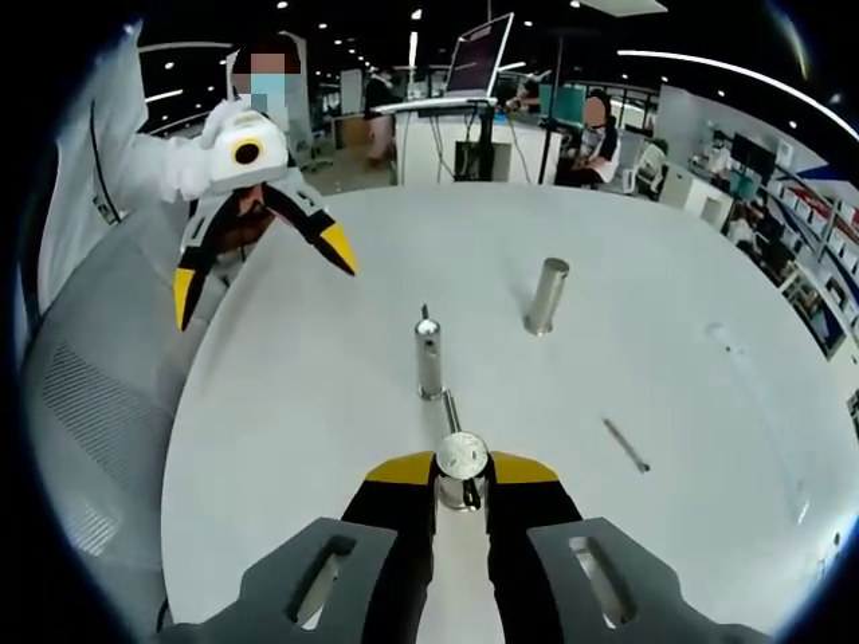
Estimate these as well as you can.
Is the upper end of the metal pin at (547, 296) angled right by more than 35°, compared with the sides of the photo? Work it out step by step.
Ends: upper (559, 259); lower (533, 334)
Result: nope
